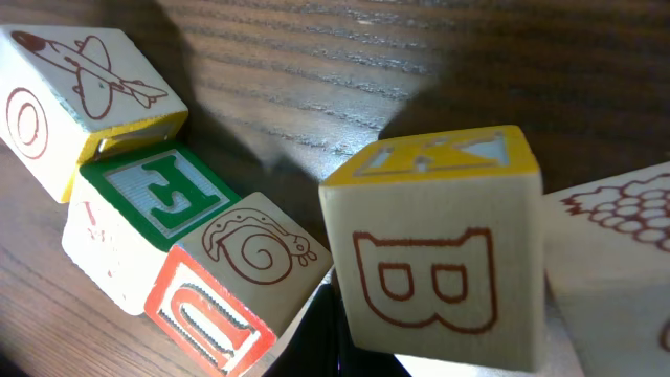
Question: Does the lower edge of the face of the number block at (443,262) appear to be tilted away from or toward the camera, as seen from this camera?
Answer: away

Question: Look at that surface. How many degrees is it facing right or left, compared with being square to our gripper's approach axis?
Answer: 21° left

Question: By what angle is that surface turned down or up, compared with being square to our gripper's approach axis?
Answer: 2° up

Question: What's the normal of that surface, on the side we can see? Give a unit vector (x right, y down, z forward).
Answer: x=-0.35, y=0.36, z=-0.86

